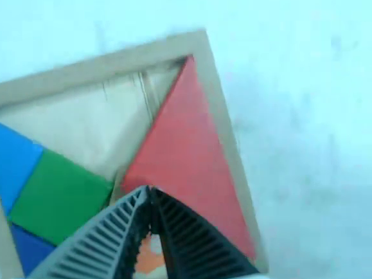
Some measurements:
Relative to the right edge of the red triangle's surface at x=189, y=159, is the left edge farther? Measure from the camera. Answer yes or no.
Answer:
no
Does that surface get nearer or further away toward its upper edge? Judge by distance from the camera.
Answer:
nearer
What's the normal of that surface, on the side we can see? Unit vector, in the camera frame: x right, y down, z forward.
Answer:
x=0.14, y=0.09, z=-0.99
